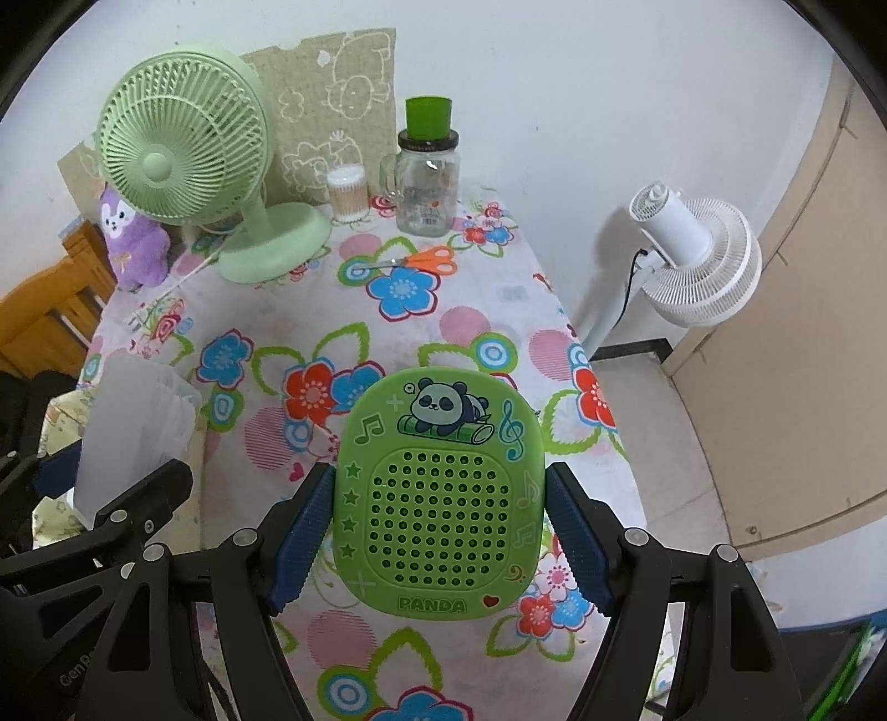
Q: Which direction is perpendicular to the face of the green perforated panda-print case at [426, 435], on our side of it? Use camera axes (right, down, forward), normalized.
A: [0.03, -0.35, -0.94]
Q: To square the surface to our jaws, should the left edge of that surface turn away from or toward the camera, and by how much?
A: Turn it away from the camera by 1°
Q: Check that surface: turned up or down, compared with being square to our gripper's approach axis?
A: Up
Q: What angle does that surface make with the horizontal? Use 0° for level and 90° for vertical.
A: 13°
